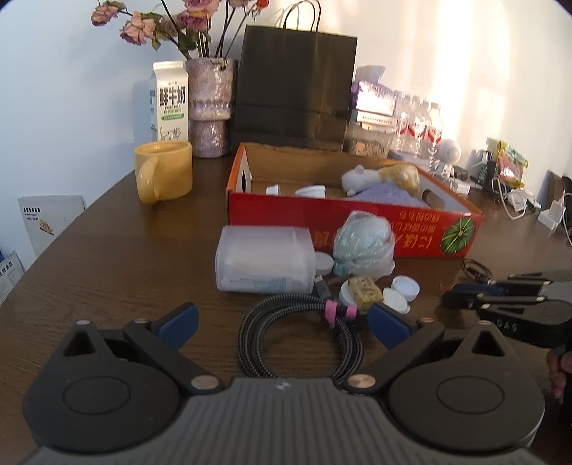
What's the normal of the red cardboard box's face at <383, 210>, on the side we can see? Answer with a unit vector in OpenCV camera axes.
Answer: x=0.10, y=0.54, z=-0.83
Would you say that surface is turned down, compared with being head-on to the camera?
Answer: Yes
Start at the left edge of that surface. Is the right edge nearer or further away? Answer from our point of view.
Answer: Further away
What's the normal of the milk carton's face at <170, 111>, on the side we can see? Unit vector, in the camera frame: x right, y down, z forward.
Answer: x=0.64, y=0.43, z=-0.64
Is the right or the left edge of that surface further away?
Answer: Right
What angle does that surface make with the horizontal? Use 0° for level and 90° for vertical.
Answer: 89 degrees
